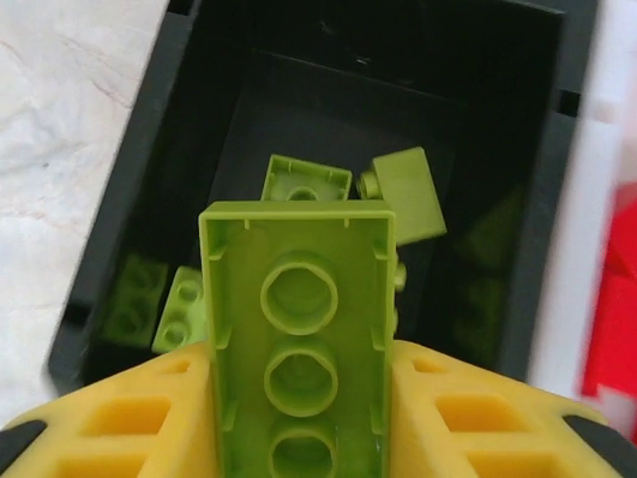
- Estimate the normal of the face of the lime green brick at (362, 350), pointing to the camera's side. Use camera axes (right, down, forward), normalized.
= (0.00, 0.23, -0.97)
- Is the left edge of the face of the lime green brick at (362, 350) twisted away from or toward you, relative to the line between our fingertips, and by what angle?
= Away by 3 degrees.
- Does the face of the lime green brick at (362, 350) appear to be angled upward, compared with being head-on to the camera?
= No.
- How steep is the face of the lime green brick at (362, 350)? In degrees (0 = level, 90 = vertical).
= 16 degrees.
